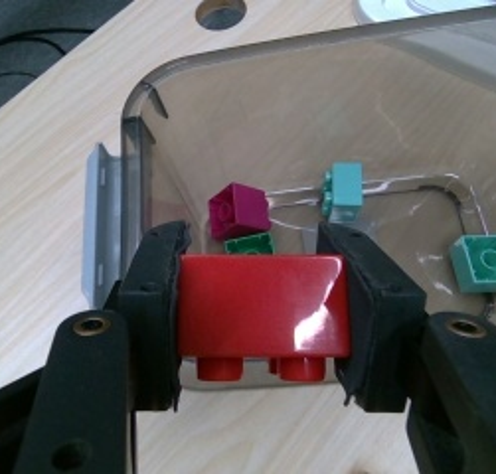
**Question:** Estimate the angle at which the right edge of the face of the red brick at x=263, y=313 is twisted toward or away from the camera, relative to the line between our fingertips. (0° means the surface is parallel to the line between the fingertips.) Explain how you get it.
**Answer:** Normal (right, down, forward): x=0.07, y=-0.30, z=-0.95
Line between the fingertips: x=1.00, y=0.00, z=0.08
Result: 0°

